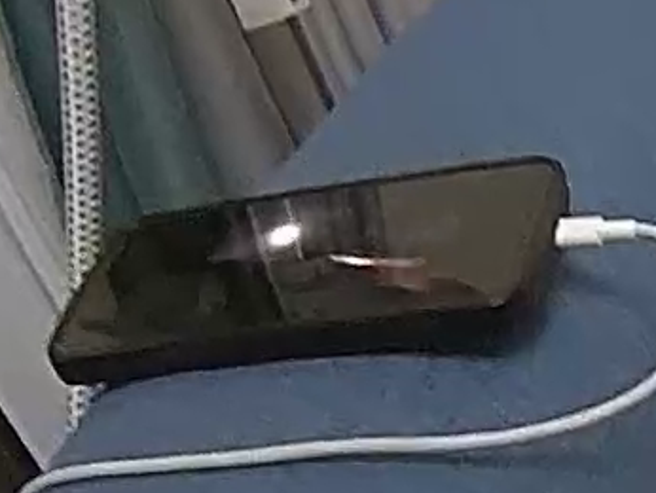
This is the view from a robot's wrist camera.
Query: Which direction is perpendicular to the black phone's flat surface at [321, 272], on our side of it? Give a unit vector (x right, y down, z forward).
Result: x=-0.33, y=-0.80, z=-0.50
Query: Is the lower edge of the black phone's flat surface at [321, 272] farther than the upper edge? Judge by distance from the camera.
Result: No
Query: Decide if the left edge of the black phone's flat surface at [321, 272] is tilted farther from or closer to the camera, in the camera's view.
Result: Farther from the camera
